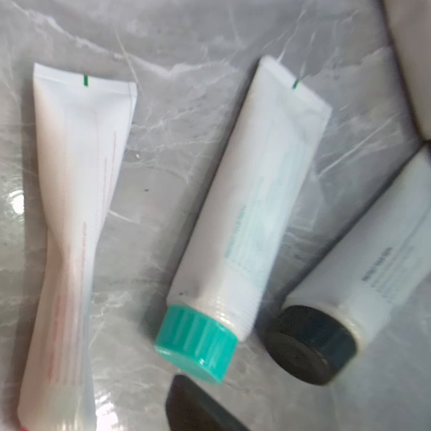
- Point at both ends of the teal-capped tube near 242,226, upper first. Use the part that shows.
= 301,58 and 189,374
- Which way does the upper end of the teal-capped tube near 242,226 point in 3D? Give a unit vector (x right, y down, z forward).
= [0.29, -0.80, 0.53]
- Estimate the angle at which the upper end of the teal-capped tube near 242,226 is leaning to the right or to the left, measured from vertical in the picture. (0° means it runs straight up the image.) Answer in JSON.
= {"direction": "right", "degrees": 20}
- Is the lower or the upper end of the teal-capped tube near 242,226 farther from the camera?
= upper
